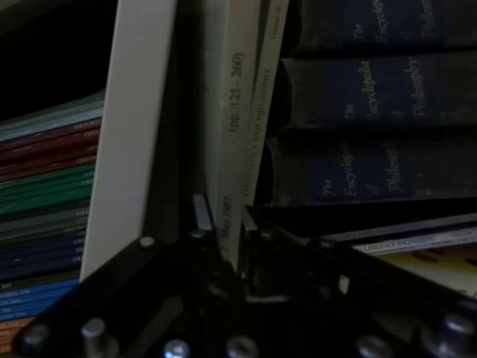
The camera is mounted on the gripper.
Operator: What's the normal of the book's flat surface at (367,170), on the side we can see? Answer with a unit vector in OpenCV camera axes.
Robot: (0.25, -0.13, -0.96)
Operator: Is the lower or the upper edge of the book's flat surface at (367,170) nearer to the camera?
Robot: The lower edge
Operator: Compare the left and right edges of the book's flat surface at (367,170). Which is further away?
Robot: The right edge
